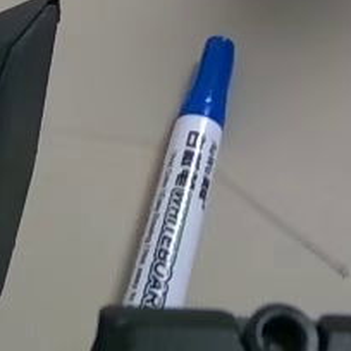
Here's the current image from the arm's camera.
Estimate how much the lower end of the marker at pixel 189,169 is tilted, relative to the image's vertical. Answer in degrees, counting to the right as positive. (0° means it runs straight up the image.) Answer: -15
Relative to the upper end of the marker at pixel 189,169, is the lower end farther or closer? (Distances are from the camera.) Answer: Closer
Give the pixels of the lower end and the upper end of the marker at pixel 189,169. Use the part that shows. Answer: 151,312 and 224,38
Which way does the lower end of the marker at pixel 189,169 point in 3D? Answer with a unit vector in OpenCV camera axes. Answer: [-0.24, 0.84, -0.48]
